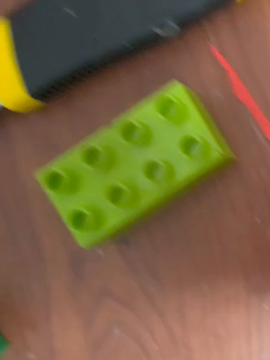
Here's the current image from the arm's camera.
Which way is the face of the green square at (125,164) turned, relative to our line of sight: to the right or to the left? left
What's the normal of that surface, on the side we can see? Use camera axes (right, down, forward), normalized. (-0.45, 0.02, -0.89)
